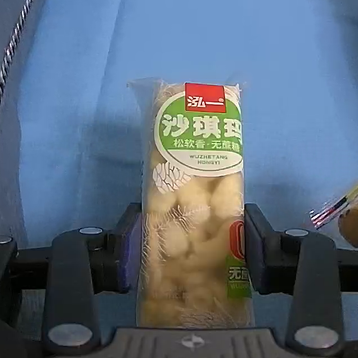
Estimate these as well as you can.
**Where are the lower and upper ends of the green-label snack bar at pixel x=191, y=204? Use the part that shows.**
x=189, y=329 and x=194, y=78

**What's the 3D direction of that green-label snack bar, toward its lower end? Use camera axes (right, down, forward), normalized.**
x=-0.03, y=0.95, z=-0.32

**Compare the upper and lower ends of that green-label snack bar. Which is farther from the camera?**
the upper end

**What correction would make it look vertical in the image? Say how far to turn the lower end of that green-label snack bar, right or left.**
turn it right by 1°

